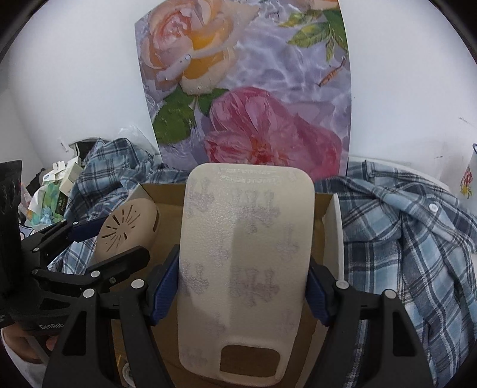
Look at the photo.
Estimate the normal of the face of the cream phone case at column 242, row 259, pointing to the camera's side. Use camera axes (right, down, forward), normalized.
[-0.17, -0.24, -0.96]
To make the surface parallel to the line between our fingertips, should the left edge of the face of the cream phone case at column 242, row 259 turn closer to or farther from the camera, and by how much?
Turn it 10 degrees closer to the camera.
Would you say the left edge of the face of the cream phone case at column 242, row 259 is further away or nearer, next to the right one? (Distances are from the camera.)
Further away.
